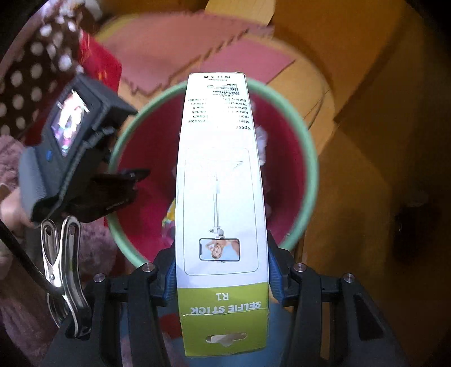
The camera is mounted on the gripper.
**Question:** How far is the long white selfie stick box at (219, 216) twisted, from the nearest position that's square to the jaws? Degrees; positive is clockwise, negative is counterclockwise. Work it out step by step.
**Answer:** Ends: upper (218, 72); lower (223, 358)
Axis, lower to upper (right, down, forward): (-0.02, -0.94, 0.34)
Fingers: (0.00, -0.22, 0.98)
Result: -2

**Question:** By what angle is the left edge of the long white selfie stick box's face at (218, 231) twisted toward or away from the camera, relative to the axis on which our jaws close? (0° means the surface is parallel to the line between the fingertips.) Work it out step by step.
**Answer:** Normal (right, down, forward): (0.07, -0.34, -0.94)
Line between the fingertips: (1.00, 0.00, 0.00)
Result: Toward the camera by 4°

